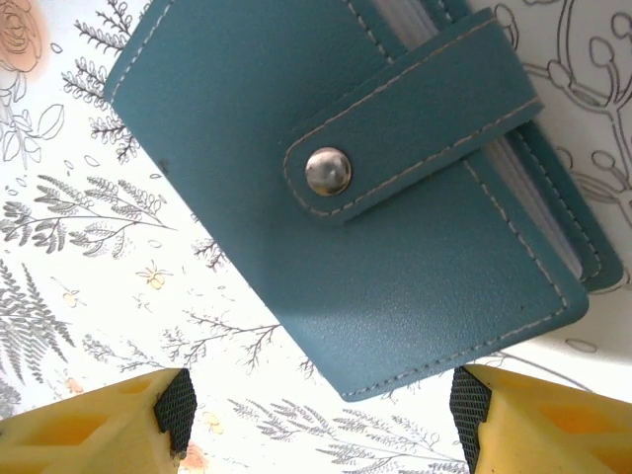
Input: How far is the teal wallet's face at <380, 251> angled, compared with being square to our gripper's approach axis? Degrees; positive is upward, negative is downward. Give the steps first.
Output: Normal (right, down, forward): (-0.37, 0.38, -0.85)
Fingers: (0.00, -0.42, 0.91)
Result: 2
